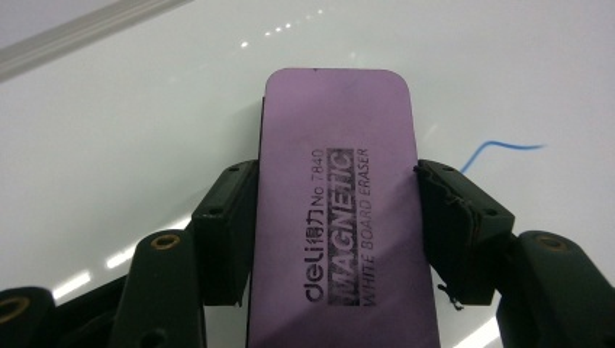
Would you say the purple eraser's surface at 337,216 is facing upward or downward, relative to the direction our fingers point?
Upward.

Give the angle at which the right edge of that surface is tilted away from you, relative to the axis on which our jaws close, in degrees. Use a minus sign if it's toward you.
1

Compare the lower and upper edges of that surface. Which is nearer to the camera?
The lower edge.

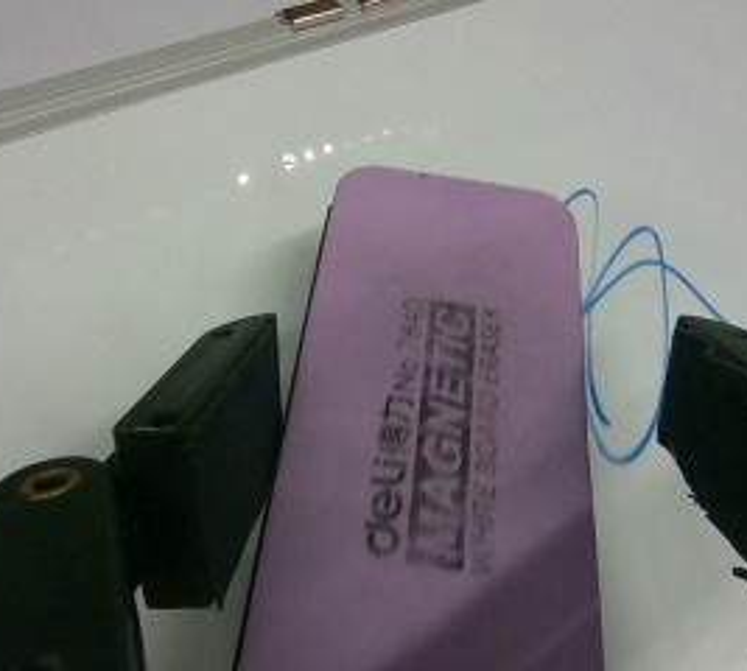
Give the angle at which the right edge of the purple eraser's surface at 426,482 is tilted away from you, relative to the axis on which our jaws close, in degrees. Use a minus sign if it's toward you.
2

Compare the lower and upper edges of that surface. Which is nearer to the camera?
The lower edge.

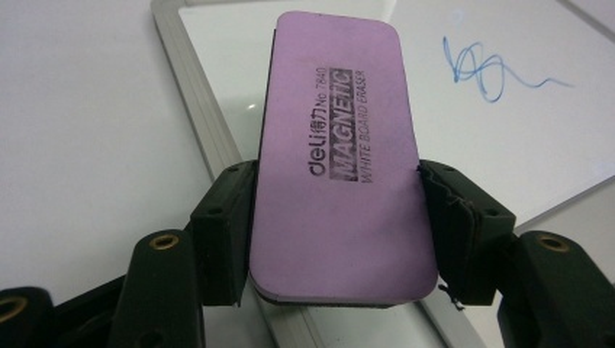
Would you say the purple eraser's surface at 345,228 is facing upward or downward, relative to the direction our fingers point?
Upward.

